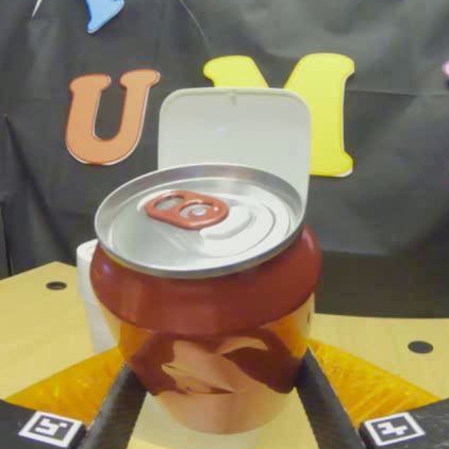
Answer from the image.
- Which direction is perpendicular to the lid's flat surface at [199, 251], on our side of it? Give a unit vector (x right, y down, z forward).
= x=-0.06, y=-0.74, z=-0.67
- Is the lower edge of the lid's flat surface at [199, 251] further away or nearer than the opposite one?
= Nearer.
